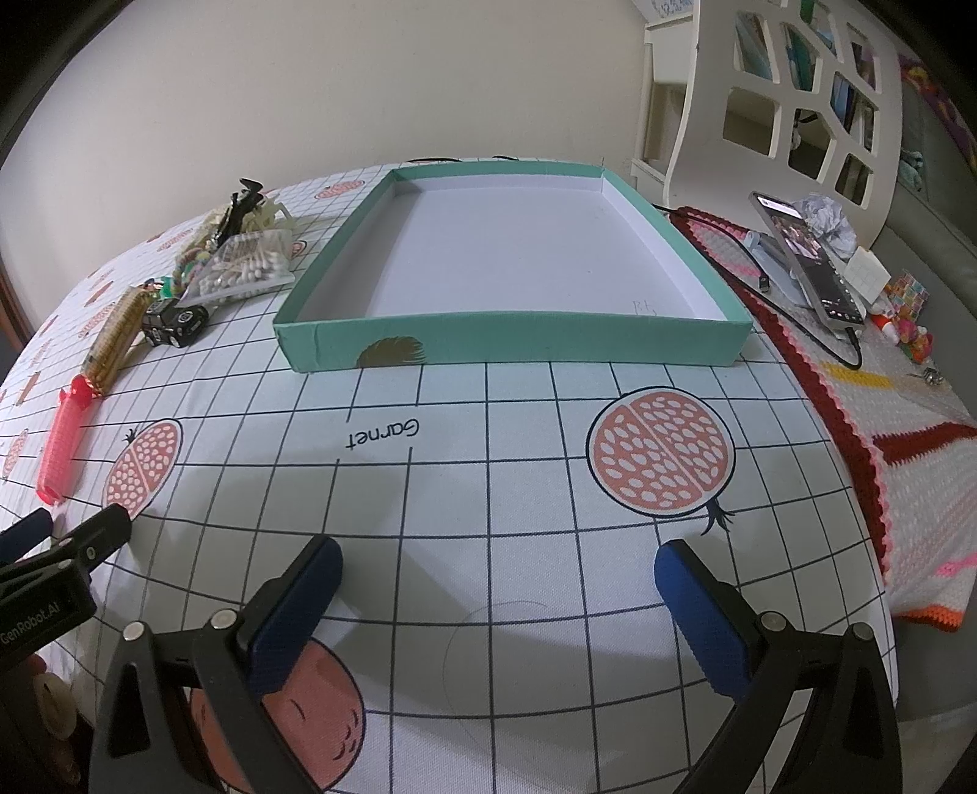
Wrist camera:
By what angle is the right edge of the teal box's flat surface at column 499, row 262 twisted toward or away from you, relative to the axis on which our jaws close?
0 degrees
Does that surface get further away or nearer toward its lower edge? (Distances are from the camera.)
nearer
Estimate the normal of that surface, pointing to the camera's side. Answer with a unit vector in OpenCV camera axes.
(-0.02, -0.66, -0.75)
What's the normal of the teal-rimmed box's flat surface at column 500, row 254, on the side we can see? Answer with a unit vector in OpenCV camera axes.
(-0.01, -0.66, -0.75)
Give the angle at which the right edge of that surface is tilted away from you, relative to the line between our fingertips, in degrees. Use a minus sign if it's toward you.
0
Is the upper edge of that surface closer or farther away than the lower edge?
farther away
